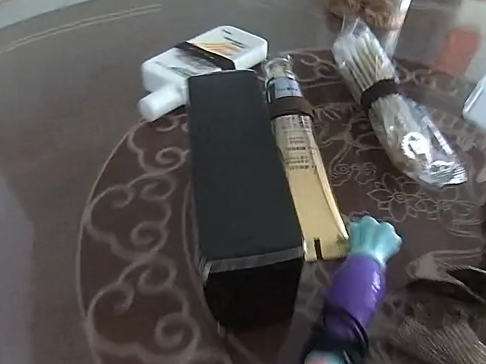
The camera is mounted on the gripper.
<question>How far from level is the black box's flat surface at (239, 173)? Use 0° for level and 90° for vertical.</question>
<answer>1 degree.</answer>
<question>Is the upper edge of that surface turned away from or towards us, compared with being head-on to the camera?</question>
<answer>Away.</answer>
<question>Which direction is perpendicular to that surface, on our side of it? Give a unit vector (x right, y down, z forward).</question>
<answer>(-0.02, -0.66, -0.75)</answer>
